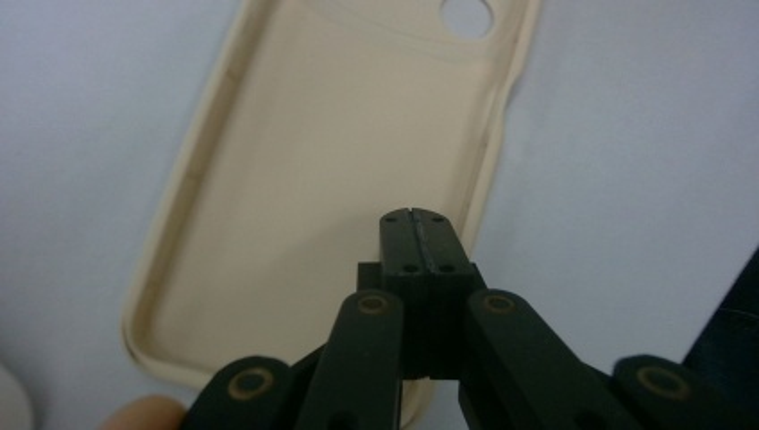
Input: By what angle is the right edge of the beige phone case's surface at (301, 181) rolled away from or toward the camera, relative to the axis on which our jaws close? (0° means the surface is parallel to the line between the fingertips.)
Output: Away from the camera by 5°
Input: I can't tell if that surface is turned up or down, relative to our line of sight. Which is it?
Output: Up
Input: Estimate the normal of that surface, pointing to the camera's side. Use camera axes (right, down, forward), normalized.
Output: x=0.09, y=-0.15, z=-0.98
